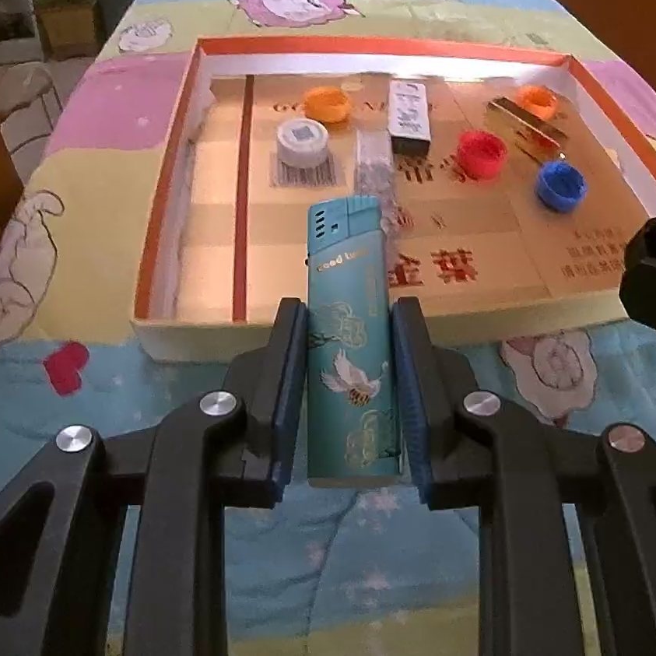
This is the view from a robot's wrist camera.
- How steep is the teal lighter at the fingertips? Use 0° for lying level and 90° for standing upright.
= 9 degrees
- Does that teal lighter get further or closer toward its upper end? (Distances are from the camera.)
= further
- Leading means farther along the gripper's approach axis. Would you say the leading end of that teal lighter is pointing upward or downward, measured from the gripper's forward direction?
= up
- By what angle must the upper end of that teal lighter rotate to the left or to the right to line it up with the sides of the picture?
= turn it right by 2 degrees
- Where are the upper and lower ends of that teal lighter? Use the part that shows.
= x=343, y=196 and x=355, y=487
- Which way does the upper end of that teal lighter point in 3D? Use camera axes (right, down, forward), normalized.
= x=-0.02, y=-0.93, z=0.36
